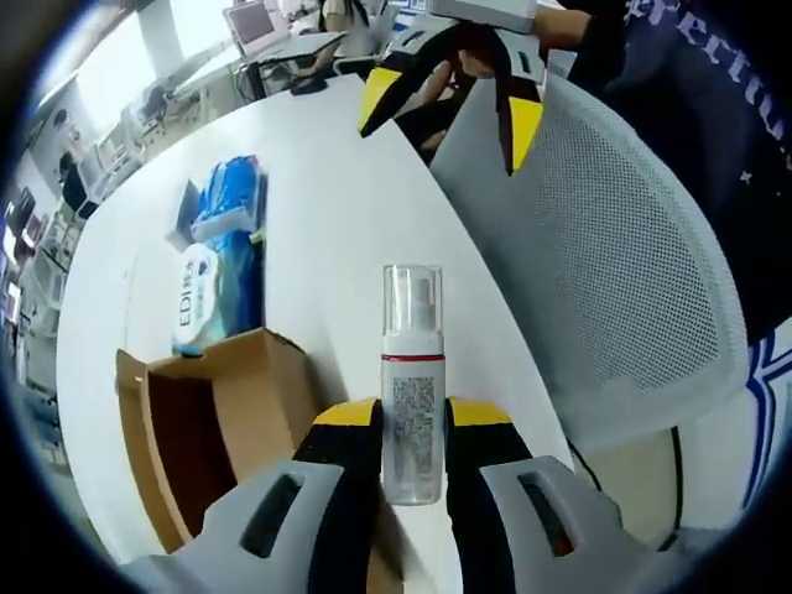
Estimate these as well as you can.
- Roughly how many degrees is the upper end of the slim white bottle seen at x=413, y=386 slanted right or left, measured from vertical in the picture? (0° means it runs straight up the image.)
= 1° right
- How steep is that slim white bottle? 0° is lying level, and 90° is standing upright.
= 11°
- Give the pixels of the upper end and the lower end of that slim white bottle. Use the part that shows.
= x=414, y=265 and x=412, y=504
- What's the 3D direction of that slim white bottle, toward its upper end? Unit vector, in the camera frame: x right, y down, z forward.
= [0.02, -0.98, 0.20]
